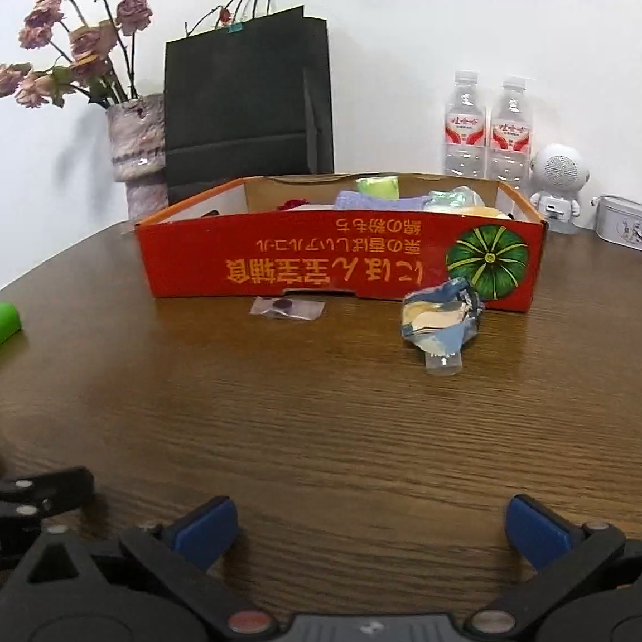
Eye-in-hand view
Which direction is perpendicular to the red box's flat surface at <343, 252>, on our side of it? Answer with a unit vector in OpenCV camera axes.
[-0.24, 0.50, -0.83]

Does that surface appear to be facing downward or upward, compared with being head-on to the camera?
down

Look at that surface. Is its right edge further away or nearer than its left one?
nearer

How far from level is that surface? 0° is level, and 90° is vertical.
87°

